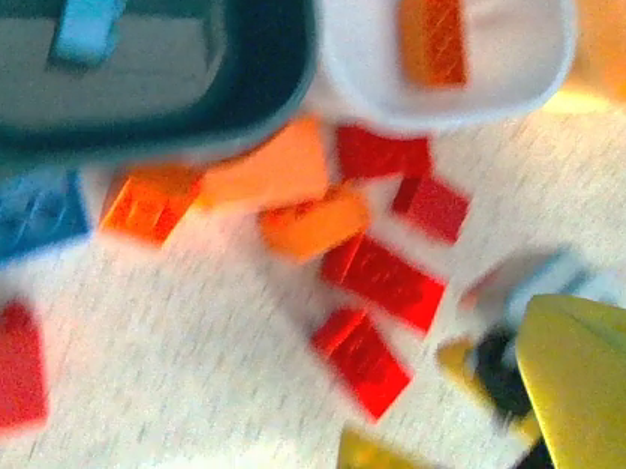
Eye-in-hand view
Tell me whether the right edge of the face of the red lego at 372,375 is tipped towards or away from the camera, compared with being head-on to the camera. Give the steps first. Normal (right, down, forward): [0.47, 0.07, -0.88]
Result: Away.
